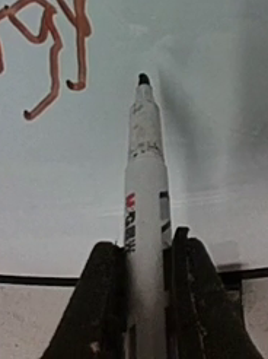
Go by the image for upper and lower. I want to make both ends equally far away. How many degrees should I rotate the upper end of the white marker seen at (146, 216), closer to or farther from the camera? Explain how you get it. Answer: Ends: upper (145, 75); lower (147, 358)
Axis, lower to upper (right, down, forward): [0.02, -0.62, 0.78]
Result: Turn it closer to the camera by 52 deg.
